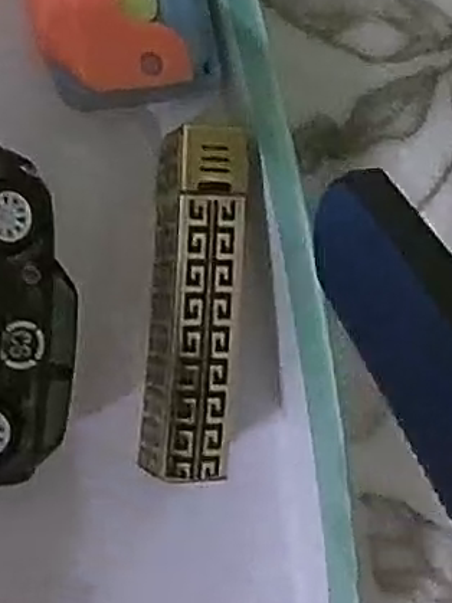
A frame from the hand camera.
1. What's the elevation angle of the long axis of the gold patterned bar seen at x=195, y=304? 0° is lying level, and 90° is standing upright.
1 degree.
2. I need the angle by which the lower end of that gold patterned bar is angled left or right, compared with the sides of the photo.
5 degrees left.
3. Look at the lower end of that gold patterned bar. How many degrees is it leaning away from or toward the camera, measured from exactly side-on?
1 degree away.
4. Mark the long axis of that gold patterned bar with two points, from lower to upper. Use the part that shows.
x=176, y=483 and x=206, y=122
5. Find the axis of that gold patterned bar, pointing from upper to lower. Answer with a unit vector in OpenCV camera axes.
x=-0.05, y=1.00, z=0.01
